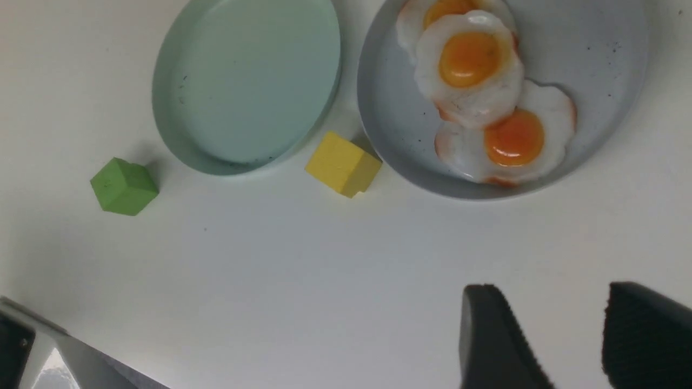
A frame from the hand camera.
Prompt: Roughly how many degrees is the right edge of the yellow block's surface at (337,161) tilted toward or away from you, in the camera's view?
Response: 26 degrees toward

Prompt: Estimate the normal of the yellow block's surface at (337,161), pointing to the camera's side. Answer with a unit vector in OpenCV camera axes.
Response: (-0.41, -0.17, -0.90)

